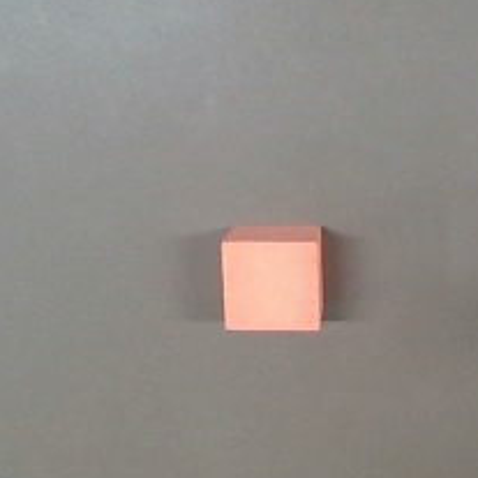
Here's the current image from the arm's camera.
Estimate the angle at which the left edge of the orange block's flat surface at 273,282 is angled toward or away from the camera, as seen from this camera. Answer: 5 degrees away
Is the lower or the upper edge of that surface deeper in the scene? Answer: Lower
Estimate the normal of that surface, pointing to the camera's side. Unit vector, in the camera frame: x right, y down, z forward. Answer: (-0.13, 0.19, -0.97)
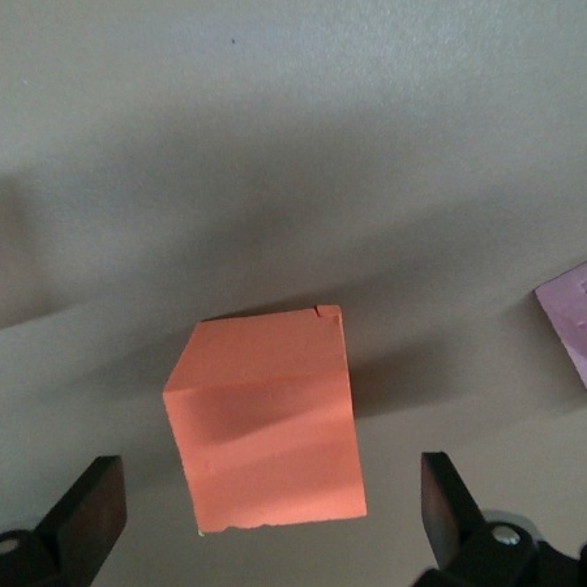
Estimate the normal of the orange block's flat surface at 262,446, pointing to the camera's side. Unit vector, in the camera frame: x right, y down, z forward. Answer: (-0.05, 0.32, -0.95)
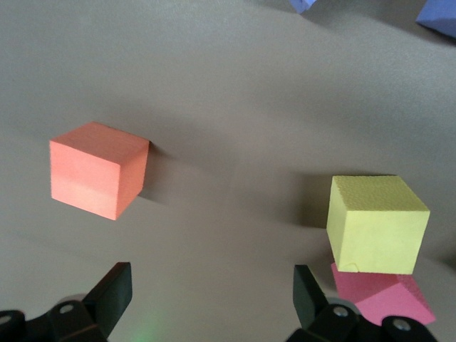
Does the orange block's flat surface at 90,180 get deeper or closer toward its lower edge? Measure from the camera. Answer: Deeper
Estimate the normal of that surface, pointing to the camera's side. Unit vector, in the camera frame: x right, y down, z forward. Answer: (-0.15, 0.42, -0.90)
